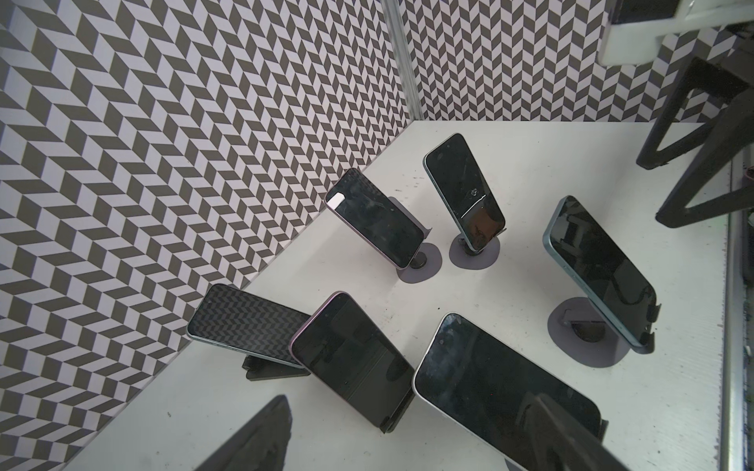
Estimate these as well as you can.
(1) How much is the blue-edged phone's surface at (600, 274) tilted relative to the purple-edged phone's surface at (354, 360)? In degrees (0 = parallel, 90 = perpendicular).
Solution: 25 degrees
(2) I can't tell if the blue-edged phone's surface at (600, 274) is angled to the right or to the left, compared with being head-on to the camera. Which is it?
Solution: right
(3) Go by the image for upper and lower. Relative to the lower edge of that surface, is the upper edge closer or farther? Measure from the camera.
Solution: farther
